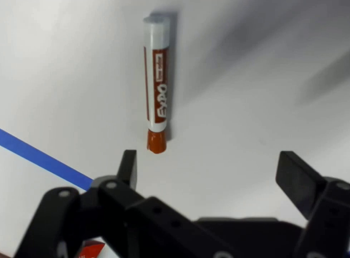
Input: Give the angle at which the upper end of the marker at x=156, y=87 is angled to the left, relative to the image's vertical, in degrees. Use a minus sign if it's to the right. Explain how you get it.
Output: Ends: upper x=156, y=15; lower x=156, y=153
Result: 0
